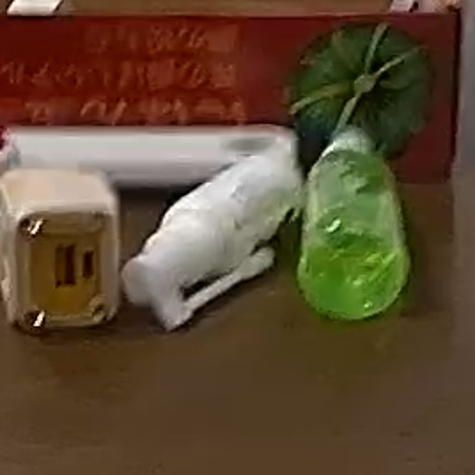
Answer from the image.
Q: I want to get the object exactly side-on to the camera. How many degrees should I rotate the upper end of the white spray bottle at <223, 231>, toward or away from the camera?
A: turn it 51° toward the camera
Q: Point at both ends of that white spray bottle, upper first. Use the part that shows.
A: <305, 147> and <141, 314>
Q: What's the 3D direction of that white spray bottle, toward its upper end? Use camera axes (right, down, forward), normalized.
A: (0.44, -0.47, 0.77)
